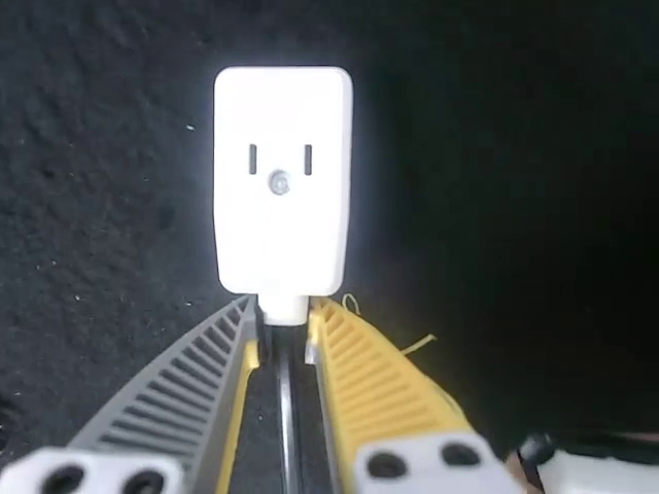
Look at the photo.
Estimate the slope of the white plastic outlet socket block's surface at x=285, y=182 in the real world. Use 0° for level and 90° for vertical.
6°

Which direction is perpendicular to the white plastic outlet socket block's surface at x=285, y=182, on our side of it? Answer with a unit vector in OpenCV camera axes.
[-0.05, 0.19, -0.98]

